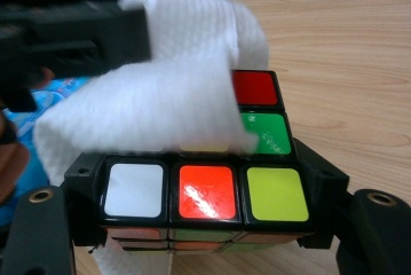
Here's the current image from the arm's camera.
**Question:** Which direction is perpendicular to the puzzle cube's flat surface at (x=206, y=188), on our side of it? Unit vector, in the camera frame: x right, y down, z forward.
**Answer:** x=0.10, y=-0.51, z=-0.85

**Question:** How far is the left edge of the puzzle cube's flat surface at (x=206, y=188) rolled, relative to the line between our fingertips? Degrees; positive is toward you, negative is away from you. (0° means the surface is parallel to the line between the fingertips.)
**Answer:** -2

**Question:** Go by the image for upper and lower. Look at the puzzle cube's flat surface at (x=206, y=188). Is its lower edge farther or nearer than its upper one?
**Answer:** nearer

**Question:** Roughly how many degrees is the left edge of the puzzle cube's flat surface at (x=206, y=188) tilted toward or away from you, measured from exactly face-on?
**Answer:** toward by 7°

